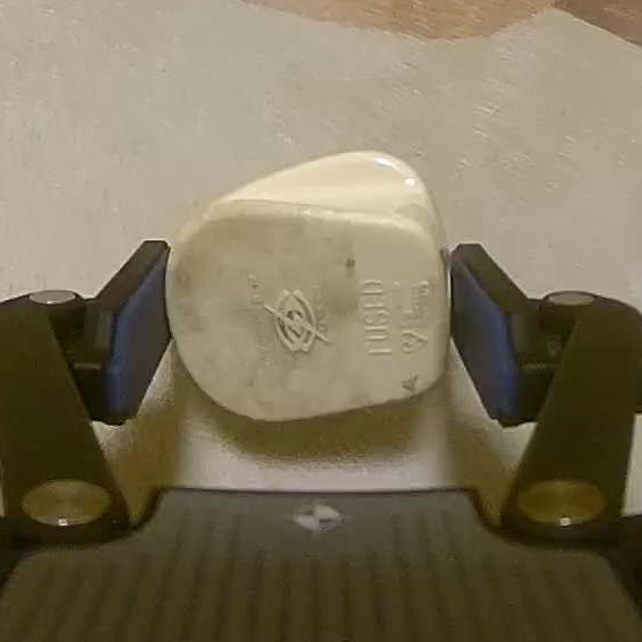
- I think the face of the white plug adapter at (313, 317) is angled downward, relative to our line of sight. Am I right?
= yes
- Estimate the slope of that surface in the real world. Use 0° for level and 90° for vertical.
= 51 degrees
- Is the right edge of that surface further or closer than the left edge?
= closer
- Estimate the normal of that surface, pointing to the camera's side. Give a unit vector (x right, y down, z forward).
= (-0.13, 0.42, -0.90)
